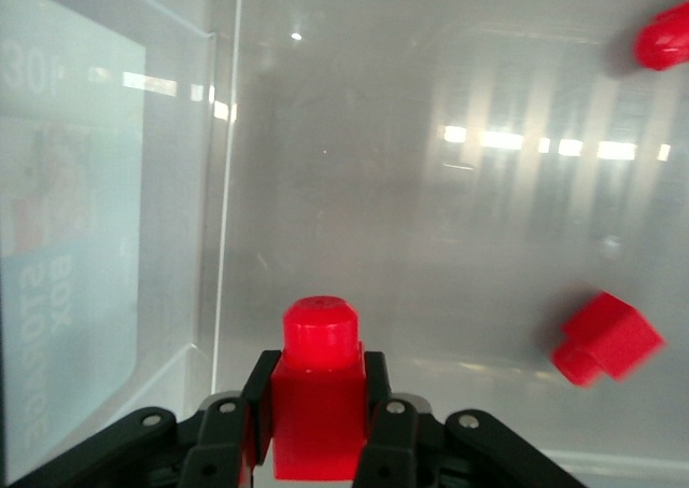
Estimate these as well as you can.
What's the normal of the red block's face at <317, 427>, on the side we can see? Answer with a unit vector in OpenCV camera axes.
[-0.10, -0.01, -1.00]
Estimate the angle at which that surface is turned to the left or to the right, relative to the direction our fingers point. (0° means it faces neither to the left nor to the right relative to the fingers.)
left by 5 degrees
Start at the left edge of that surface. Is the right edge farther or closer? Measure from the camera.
closer
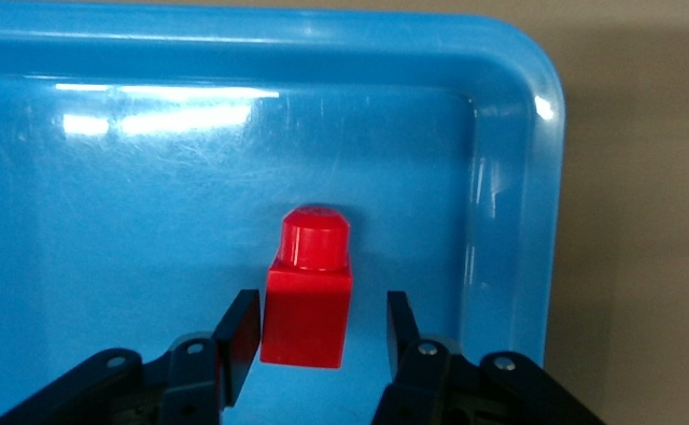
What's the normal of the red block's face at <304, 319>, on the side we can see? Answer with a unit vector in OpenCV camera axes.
[0.05, 0.19, -0.98]
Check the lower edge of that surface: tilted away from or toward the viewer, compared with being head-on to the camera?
away
